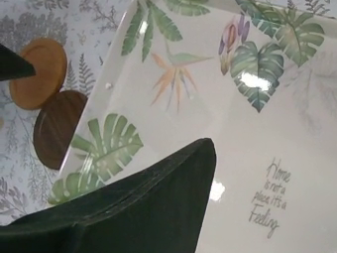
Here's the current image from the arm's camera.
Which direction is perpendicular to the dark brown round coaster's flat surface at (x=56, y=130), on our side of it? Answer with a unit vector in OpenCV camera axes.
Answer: [-0.64, -0.14, -0.76]
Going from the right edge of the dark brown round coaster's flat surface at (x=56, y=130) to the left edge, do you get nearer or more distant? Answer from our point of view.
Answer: More distant
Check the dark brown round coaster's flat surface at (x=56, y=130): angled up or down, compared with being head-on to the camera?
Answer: Up
